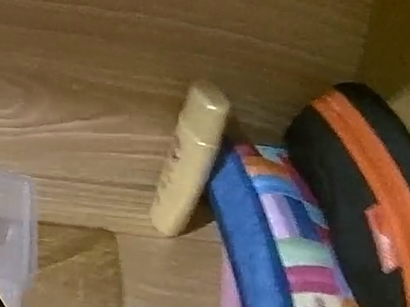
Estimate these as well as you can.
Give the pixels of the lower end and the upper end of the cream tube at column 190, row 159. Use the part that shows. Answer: column 163, row 234 and column 212, row 83
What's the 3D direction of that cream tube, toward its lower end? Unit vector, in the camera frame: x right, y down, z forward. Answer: x=-0.31, y=0.82, z=0.47
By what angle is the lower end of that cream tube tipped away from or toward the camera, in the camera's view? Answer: 30° away
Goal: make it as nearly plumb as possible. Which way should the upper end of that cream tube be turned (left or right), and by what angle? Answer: Turn it 1° right
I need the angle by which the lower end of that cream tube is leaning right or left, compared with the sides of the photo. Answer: 18° left
